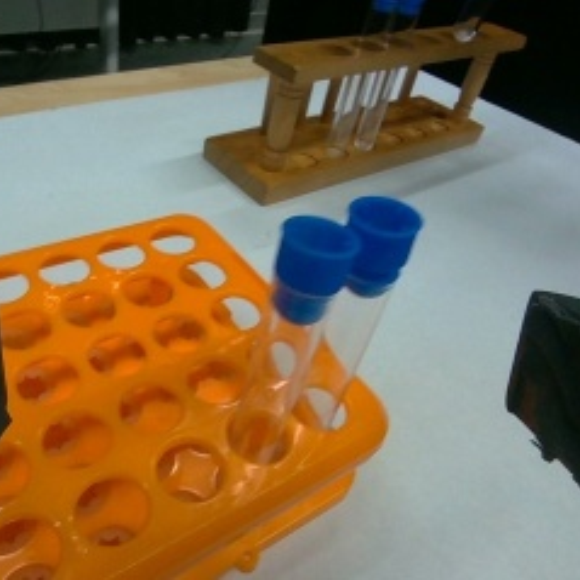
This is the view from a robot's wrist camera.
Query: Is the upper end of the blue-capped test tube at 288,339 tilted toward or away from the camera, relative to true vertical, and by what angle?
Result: 0 deg
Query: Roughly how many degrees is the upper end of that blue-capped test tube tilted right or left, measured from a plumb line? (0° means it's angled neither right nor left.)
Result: 0 deg
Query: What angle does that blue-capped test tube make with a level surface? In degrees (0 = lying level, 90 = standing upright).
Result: 90 deg
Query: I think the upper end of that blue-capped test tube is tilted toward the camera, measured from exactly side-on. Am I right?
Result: yes
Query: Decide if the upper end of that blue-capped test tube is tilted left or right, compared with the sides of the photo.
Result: right
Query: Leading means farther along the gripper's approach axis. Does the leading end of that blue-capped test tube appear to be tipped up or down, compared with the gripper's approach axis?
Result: down
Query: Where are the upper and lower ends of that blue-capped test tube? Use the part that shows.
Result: 328,220 and 248,461
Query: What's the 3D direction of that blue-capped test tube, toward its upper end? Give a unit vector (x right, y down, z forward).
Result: [0.22, -0.74, -0.63]
